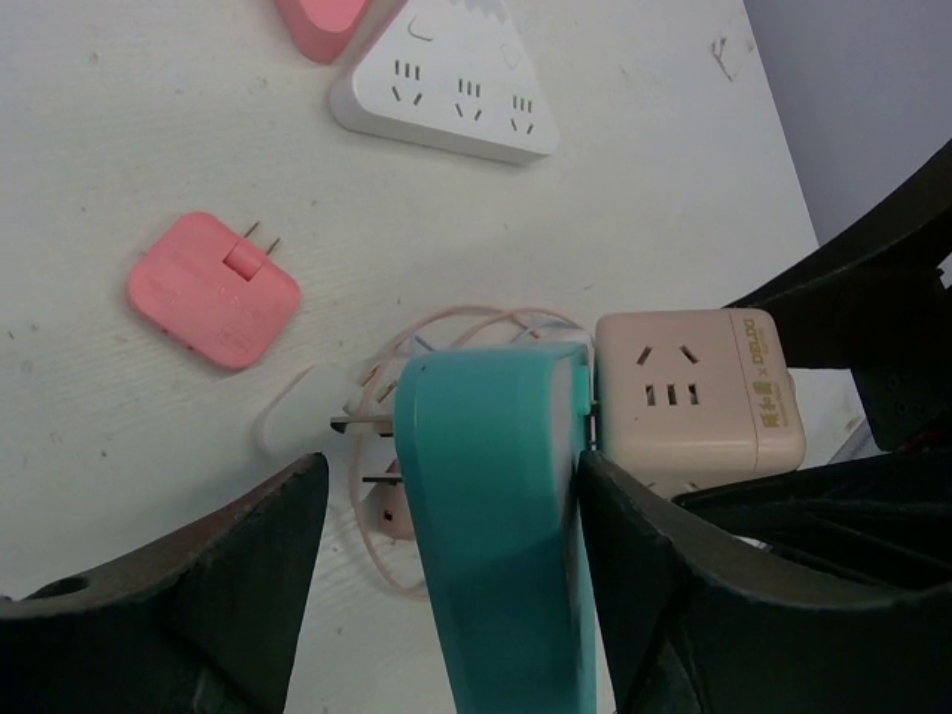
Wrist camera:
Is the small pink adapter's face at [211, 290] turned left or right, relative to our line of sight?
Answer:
right
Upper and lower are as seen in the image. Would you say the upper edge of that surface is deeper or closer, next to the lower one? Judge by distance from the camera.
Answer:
deeper
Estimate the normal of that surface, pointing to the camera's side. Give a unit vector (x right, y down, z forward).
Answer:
(0.57, -0.12, -0.81)
